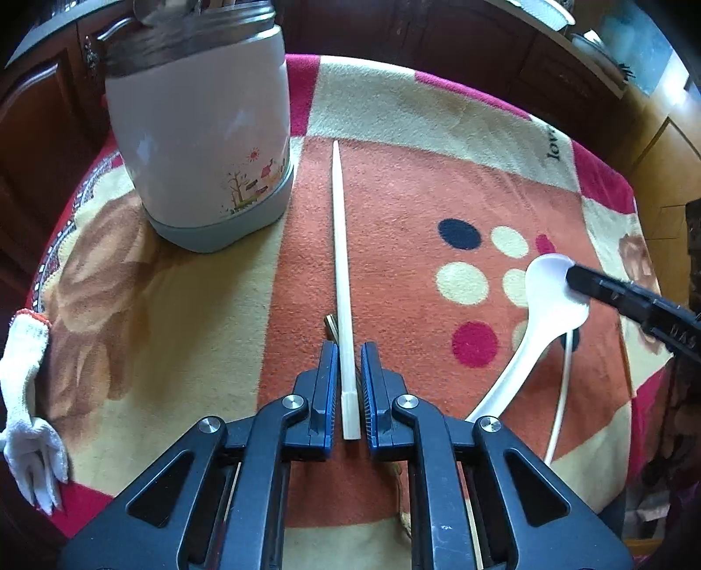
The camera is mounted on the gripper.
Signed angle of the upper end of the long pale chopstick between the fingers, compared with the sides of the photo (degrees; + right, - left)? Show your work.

Ends: upper <335, 140>; lower <352, 440>
Result: -3

